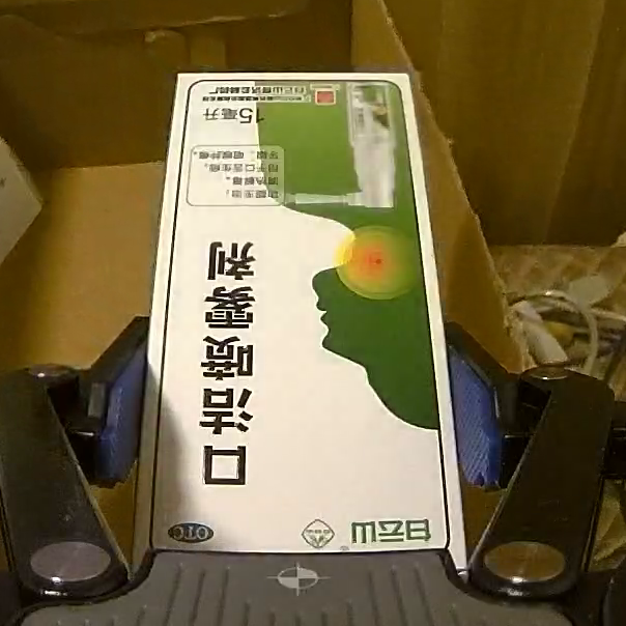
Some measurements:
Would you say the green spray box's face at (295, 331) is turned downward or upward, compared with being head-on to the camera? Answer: Up
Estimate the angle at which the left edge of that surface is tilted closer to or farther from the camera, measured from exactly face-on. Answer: Closer by 2°
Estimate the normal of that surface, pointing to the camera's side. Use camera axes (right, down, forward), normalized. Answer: [0.04, -0.48, -0.87]
